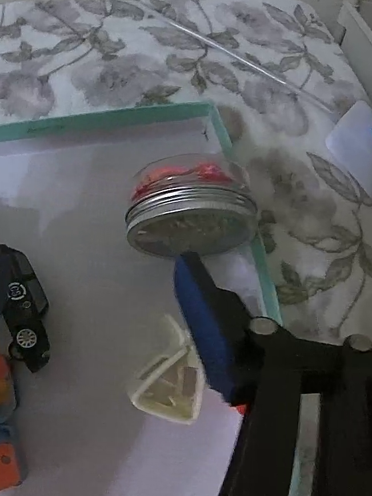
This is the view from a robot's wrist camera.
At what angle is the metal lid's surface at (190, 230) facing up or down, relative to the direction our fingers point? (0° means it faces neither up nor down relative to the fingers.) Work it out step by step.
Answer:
Normal (right, down, forward): (0.03, 0.90, -0.43)
Fingers: (-0.26, -0.47, 0.84)
Result: 37° down.
